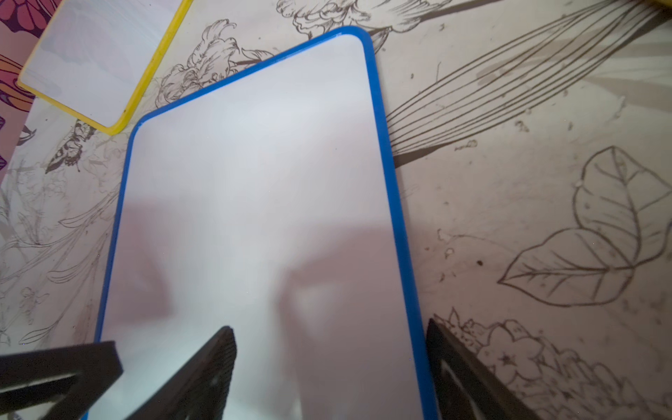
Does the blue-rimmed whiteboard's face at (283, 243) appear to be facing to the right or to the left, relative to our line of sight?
to the left
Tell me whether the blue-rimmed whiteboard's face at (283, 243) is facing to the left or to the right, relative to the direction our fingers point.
to the left
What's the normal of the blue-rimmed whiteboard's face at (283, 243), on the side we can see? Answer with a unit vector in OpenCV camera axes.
(-0.32, -0.23, -0.92)
